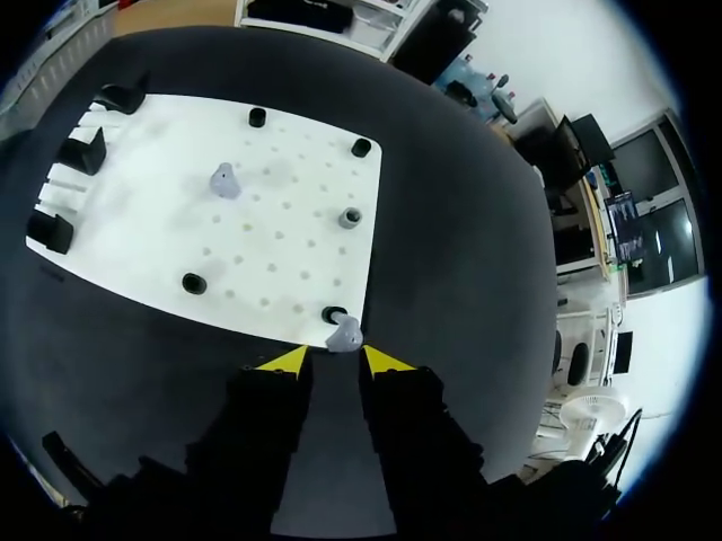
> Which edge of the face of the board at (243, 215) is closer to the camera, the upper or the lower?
Lower.
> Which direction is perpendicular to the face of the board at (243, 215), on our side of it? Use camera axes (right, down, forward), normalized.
(0.42, -0.16, -0.89)
